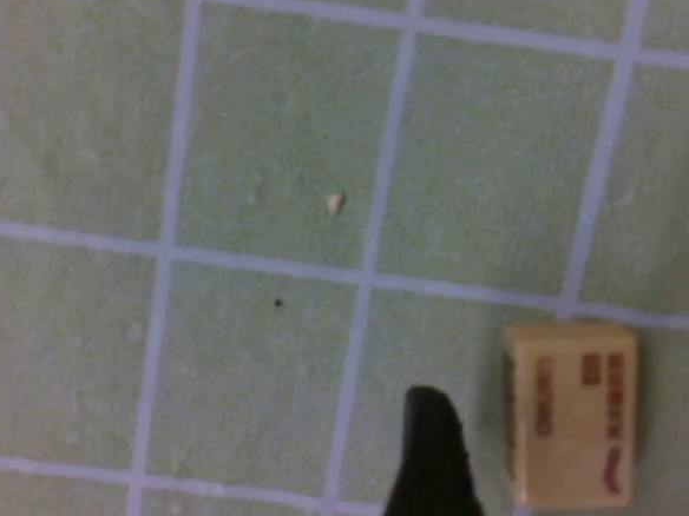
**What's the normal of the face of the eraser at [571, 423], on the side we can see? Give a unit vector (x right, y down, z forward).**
(0.05, 0.13, -0.99)

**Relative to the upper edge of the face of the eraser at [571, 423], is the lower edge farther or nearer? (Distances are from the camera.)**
farther

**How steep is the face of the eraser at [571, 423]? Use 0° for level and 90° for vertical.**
3°

